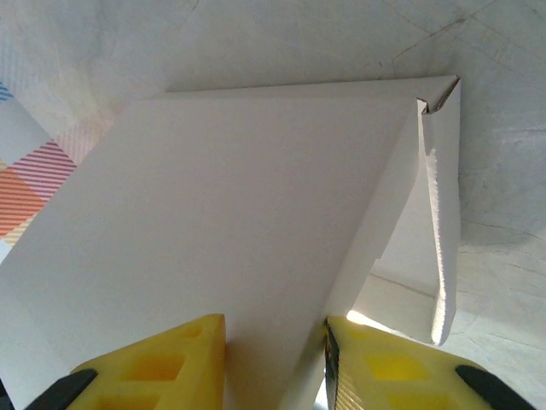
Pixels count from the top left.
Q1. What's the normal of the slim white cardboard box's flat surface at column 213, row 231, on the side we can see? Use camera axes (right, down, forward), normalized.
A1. (-0.45, -0.51, -0.73)

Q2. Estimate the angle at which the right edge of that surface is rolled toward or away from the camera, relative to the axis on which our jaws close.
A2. 26° toward

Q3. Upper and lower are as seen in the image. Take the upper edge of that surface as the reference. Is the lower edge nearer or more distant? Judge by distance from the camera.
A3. nearer

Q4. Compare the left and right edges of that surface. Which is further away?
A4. left

